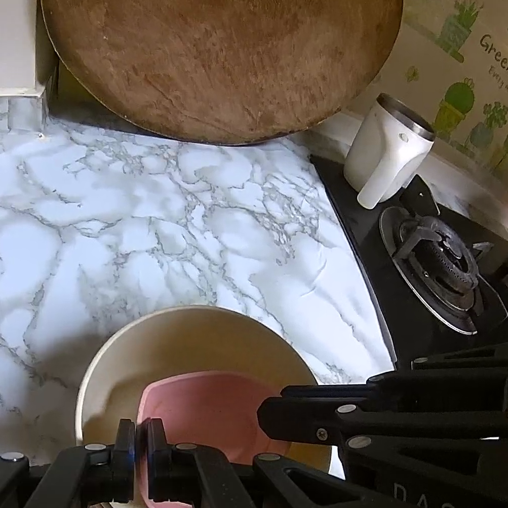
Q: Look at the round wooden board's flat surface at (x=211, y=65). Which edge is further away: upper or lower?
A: the lower edge
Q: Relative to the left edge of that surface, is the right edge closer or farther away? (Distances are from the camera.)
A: farther away
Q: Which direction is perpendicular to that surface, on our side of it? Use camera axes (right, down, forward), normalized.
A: (0.26, 0.79, -0.55)
